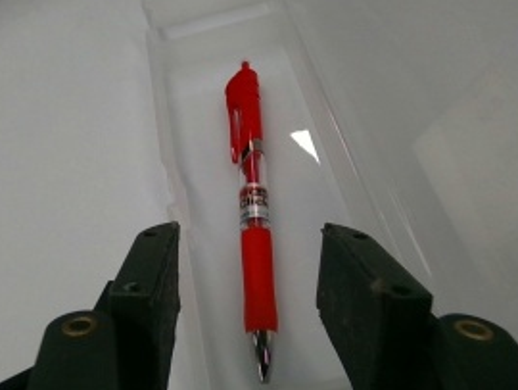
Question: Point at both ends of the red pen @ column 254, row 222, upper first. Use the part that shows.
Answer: column 239, row 63 and column 268, row 381

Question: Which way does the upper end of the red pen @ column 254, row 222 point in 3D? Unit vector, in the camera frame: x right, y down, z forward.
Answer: x=-0.09, y=-0.84, z=0.54

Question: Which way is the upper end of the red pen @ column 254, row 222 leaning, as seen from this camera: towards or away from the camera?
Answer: away

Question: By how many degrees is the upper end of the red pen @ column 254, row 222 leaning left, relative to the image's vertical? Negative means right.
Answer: 5

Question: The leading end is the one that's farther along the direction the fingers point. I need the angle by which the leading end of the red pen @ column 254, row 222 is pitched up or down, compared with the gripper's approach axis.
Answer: 44 degrees up

